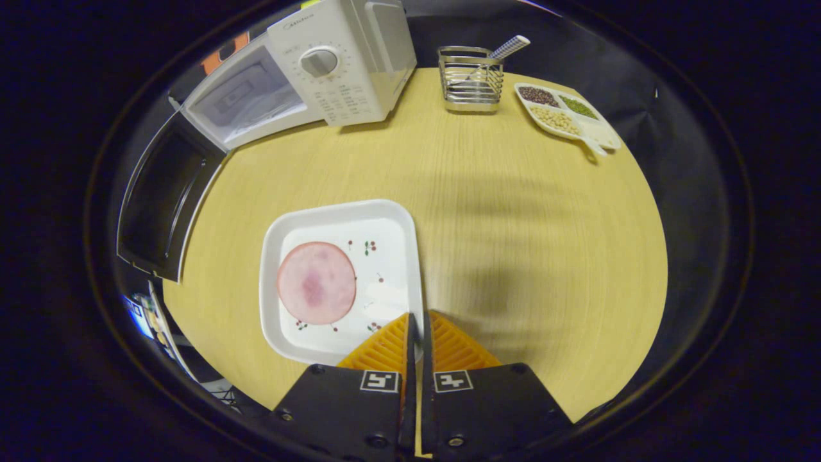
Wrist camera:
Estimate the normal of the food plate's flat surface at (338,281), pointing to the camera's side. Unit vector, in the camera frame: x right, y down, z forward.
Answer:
(-0.13, -0.34, -0.93)
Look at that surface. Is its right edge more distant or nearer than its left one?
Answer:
Nearer
